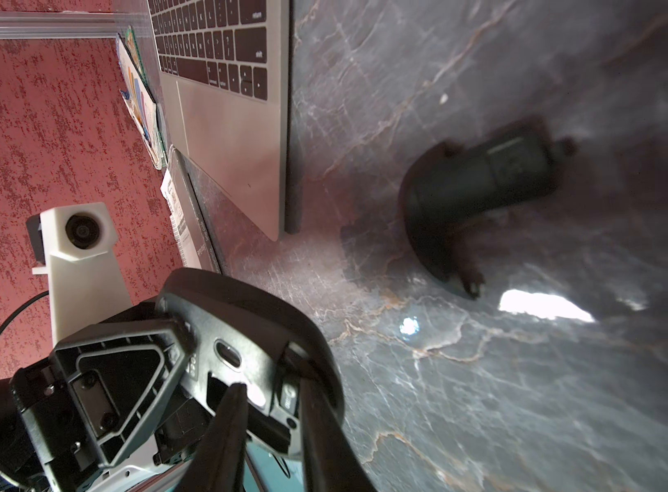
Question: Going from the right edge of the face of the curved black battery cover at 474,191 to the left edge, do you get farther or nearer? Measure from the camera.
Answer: Farther

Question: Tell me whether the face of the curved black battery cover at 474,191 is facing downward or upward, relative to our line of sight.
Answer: Down

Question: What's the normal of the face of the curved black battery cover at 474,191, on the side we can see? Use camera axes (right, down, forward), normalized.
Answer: (-0.62, 0.28, -0.73)

